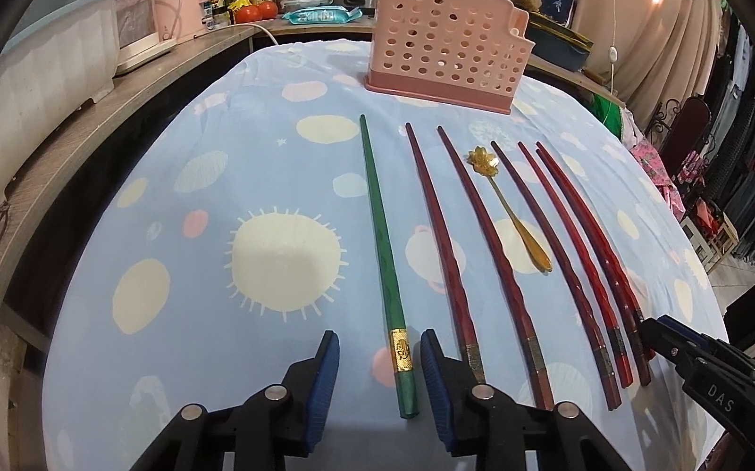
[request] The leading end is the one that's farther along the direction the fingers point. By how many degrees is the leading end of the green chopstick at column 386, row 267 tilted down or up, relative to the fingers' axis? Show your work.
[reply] Ends: upper column 361, row 114; lower column 410, row 419
Axis, lower to upper (right, down, forward): x=-0.11, y=-0.76, z=0.63
Fingers: x=-0.01, y=-0.18, z=0.98
Result: 40 degrees up
